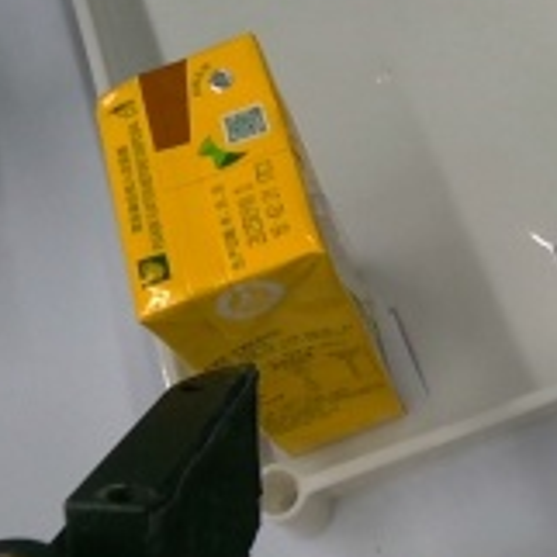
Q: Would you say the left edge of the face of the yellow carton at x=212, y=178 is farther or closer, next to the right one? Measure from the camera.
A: farther
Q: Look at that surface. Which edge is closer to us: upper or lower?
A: lower
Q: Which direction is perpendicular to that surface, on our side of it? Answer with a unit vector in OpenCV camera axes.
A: (-0.29, -0.47, -0.83)
